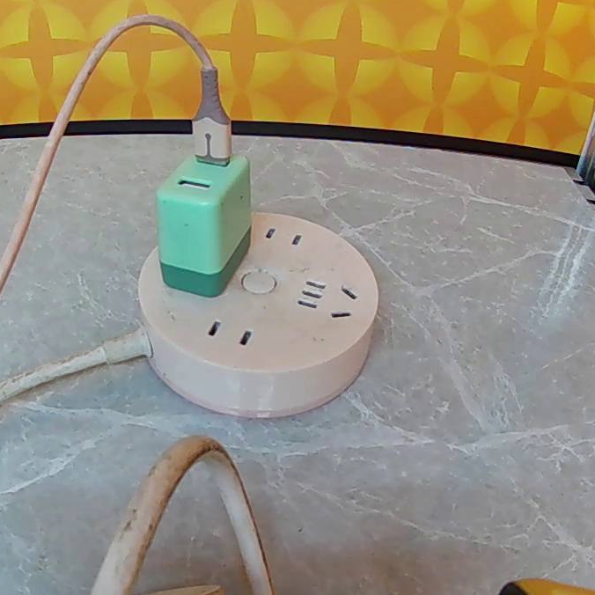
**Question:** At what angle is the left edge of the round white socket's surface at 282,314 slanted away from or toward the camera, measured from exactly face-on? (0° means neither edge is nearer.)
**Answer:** 7° toward the camera

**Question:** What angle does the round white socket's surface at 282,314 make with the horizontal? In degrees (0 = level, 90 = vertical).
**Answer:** 1°

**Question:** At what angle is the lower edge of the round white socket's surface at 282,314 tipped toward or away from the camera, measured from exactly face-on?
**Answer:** 45° toward the camera

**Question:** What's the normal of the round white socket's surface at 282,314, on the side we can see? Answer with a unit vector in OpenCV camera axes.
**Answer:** x=0.10, y=-0.73, z=-0.68

